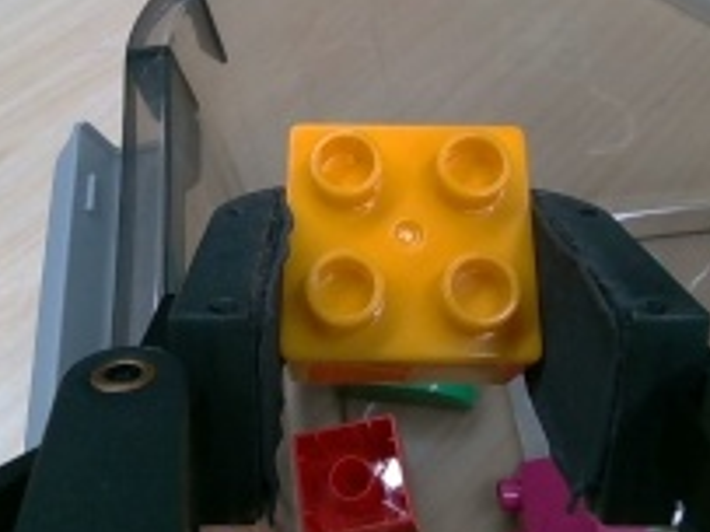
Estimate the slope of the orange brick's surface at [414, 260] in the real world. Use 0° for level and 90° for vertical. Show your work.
Normal (right, down, forward): [0.03, -0.40, -0.92]
Up: [-0.06, -0.47, -0.88]
Result: 7 degrees
